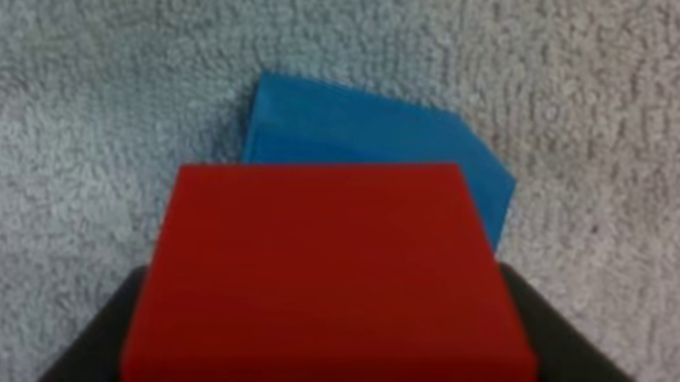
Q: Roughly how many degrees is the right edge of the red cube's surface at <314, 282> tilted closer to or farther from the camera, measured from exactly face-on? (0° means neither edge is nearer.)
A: Farther by 1°
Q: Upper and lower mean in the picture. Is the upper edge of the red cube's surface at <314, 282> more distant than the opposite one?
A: Yes
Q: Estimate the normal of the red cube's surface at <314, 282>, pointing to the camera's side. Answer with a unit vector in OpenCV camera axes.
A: (0.02, -0.85, -0.52)
